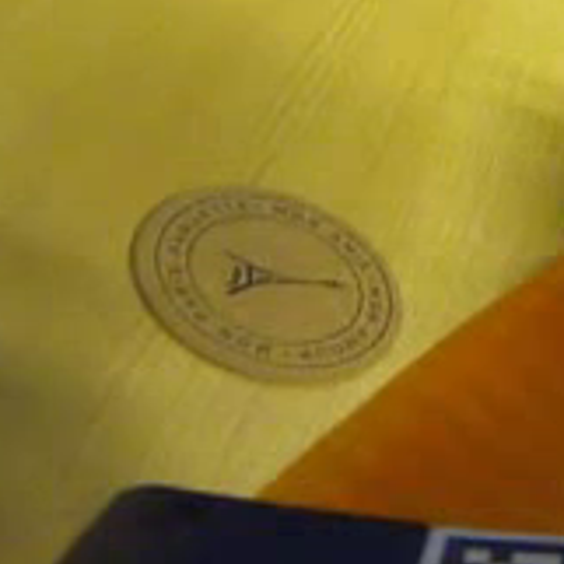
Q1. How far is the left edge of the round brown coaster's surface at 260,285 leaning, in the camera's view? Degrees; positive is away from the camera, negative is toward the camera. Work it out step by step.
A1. Normal (right, down, forward): [0.27, -0.52, -0.81]
Result: -18

